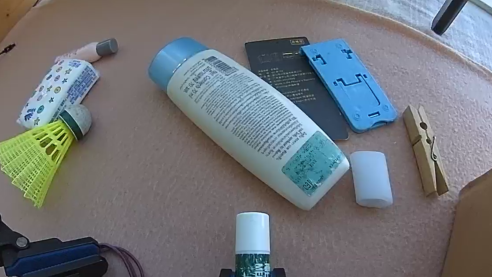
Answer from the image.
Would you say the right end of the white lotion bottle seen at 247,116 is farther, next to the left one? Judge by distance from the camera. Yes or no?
no
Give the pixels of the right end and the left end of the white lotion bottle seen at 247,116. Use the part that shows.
328,190 and 161,48
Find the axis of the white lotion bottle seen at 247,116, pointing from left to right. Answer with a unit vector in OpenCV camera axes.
(0.68, 0.63, -0.38)
